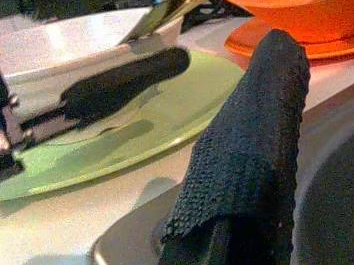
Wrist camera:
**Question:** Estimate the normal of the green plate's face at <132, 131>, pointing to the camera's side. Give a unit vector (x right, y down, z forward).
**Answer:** [-0.29, -0.87, -0.41]

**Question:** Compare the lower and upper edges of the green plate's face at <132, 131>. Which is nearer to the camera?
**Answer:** The lower edge

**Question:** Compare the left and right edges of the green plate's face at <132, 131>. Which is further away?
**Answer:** The left edge

